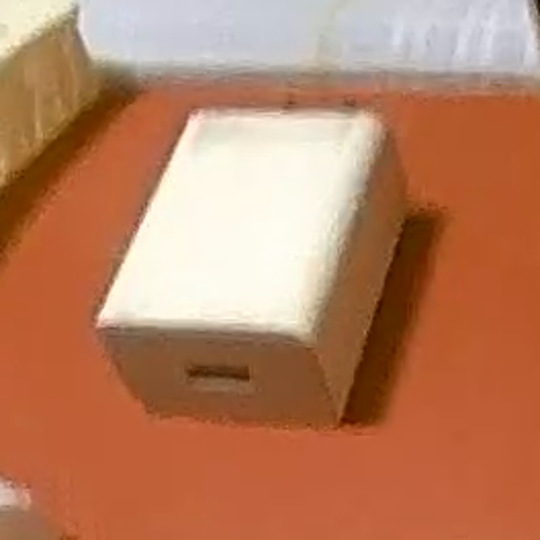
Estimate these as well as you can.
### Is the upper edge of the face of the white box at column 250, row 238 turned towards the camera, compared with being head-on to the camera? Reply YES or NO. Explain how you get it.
Normal (right, down, forward): x=-0.30, y=-0.65, z=-0.70
Result: NO

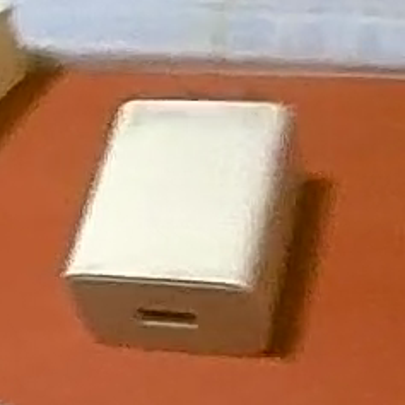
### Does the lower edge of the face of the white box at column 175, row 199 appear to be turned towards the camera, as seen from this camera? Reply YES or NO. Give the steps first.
Normal (right, down, forward): x=-0.20, y=-0.64, z=-0.74
Result: YES

